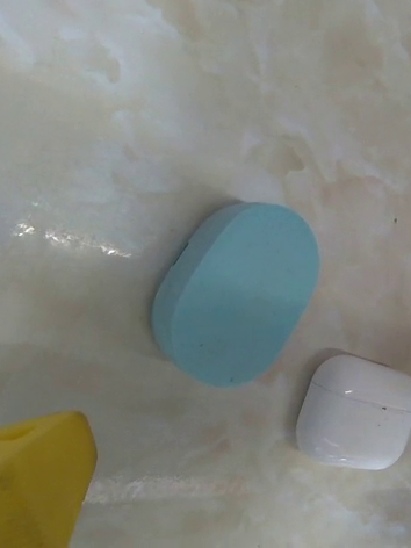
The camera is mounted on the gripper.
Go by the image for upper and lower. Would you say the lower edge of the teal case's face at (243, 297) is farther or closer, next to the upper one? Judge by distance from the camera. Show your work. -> Normal (right, down, forward): (0.42, 0.14, -0.90)
Result: Farther.
